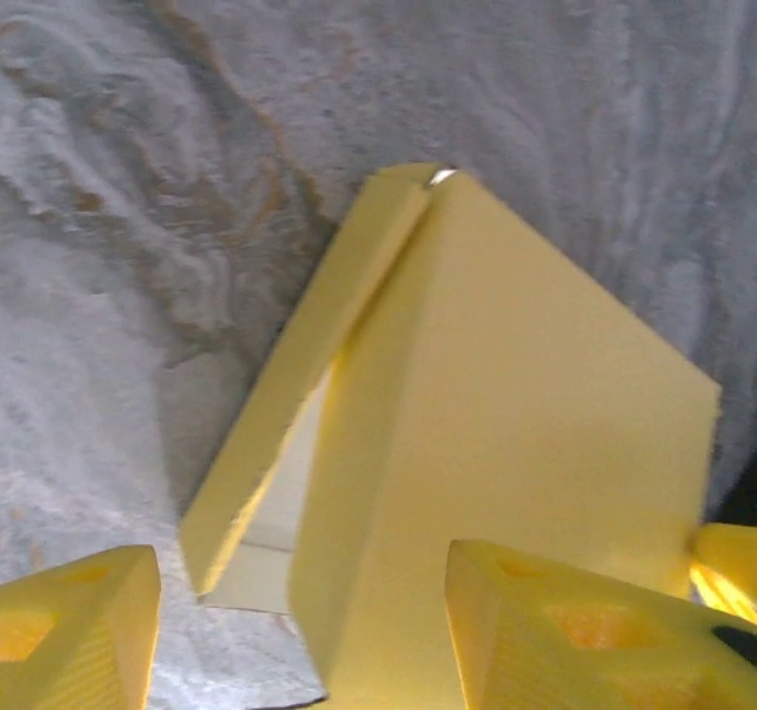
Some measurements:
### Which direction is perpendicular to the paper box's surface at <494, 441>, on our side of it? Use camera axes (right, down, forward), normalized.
(0.69, 0.02, -0.72)

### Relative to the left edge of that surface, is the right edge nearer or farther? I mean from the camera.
farther

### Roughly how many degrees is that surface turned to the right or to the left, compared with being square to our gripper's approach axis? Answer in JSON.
{"direction": "right", "degrees": 38}

